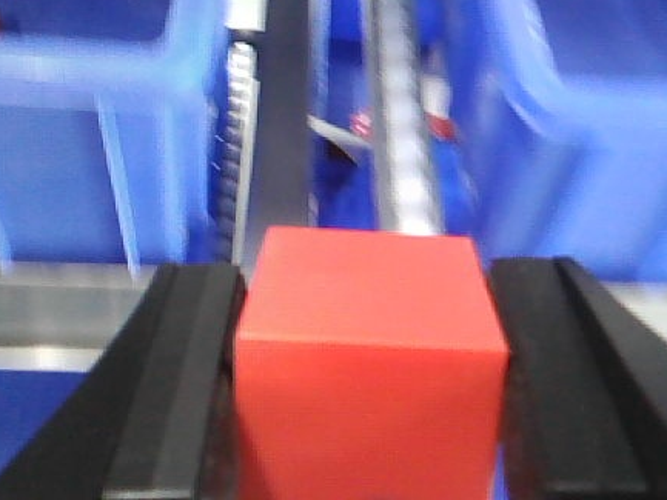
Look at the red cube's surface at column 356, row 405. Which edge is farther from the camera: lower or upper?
lower
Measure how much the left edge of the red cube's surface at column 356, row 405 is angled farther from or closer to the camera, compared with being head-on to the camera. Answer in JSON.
{"direction": "closer", "degrees": 2}
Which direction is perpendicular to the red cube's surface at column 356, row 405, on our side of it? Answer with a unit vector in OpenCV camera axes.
(0.00, 0.55, -0.83)
